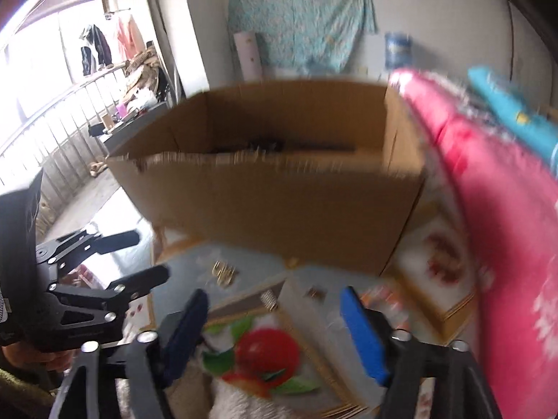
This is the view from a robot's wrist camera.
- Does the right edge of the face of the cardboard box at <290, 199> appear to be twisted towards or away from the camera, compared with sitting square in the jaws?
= towards
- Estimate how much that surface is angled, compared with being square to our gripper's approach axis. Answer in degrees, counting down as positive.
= 42
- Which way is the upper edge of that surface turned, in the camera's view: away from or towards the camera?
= towards
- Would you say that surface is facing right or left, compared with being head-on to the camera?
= left
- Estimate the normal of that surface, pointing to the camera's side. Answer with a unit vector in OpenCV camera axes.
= x=-0.33, y=0.72, z=-0.62
